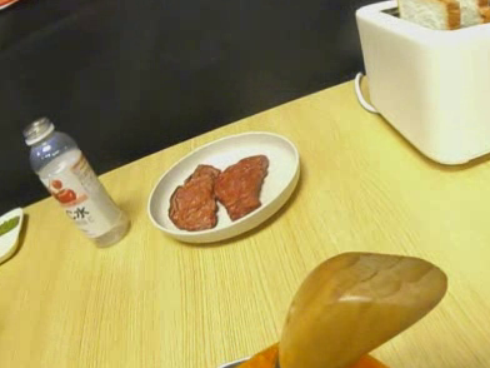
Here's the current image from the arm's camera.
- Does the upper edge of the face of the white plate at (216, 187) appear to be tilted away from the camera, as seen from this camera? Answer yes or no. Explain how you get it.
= Normal (right, down, forward): (-0.35, -0.74, -0.57)
Result: yes
